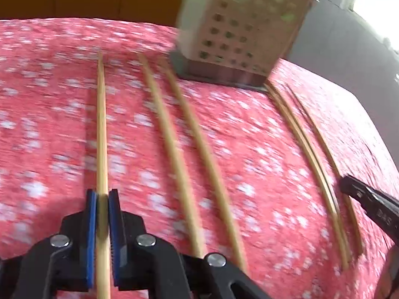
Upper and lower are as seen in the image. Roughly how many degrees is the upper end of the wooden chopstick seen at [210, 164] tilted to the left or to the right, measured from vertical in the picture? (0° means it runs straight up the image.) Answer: to the left by 21 degrees
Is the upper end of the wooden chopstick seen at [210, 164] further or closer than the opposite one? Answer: further
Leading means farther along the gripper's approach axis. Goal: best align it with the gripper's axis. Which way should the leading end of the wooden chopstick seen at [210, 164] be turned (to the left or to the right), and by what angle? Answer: turn it to the right by 7 degrees
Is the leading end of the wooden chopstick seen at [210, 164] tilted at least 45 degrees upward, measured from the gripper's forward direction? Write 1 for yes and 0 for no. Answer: 0
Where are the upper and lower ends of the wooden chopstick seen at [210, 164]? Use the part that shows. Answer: [160, 59] and [243, 273]
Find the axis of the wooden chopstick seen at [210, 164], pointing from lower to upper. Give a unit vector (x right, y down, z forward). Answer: (-0.34, -0.80, 0.49)
